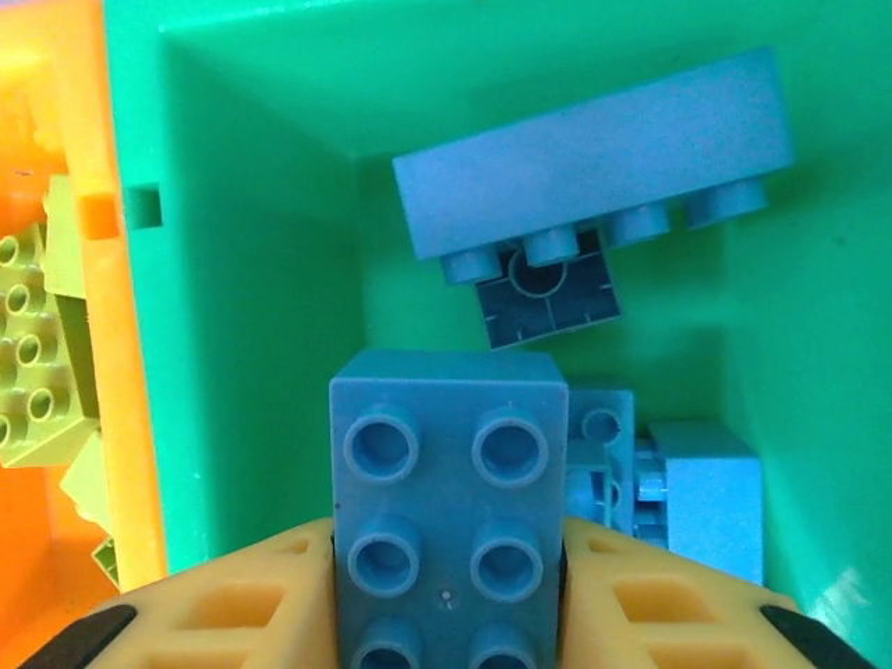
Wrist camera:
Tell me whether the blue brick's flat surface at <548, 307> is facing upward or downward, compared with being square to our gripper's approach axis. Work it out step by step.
Normal (right, down, forward): x=-0.14, y=0.14, z=-0.98
Fingers: x=0.00, y=-0.43, z=0.91
Result: up
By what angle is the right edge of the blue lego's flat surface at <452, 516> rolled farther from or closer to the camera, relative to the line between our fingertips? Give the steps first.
Normal (right, down, forward): x=-0.04, y=0.09, z=-0.99
Line between the fingertips: x=1.00, y=0.00, z=0.00
Result: closer by 2 degrees
